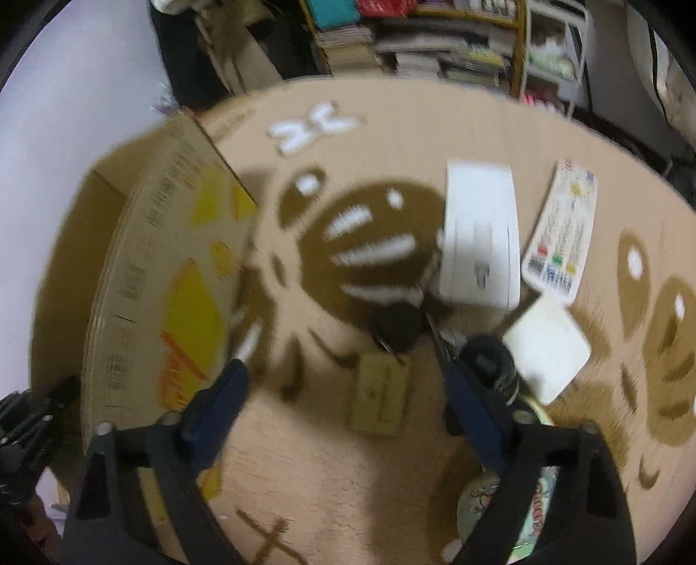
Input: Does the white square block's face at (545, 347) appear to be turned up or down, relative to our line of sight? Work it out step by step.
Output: Normal (right, down, forward): (-0.26, -0.38, -0.89)
Result: Up
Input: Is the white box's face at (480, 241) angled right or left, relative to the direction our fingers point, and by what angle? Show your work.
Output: Normal (right, down, forward): (-0.28, -0.35, -0.89)
Fingers: (0.00, -0.23, 0.97)
Result: Left by 20 degrees
